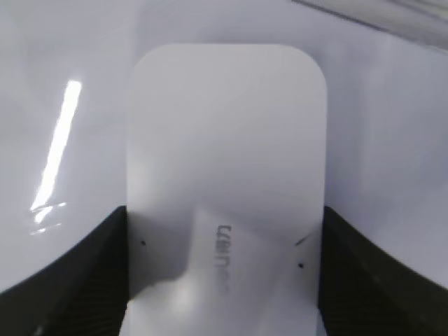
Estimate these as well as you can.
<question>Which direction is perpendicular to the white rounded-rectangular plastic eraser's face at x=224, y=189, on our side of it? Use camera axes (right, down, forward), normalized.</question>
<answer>(-0.04, 0.10, -0.99)</answer>
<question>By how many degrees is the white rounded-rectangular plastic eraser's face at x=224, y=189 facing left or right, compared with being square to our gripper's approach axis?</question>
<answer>4° left</answer>
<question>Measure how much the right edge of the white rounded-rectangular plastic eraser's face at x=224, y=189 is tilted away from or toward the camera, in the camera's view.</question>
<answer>3° toward the camera</answer>
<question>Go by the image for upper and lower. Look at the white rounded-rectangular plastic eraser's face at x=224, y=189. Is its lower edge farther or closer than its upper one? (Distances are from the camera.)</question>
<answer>farther</answer>
